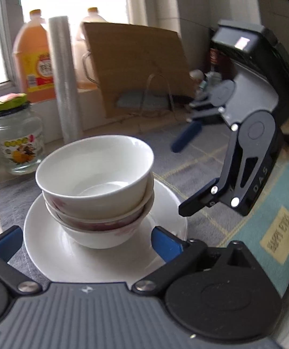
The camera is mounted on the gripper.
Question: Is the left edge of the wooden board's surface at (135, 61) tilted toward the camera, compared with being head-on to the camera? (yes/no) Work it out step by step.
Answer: Normal (right, down, forward): x=0.62, y=0.13, z=-0.77
Result: yes

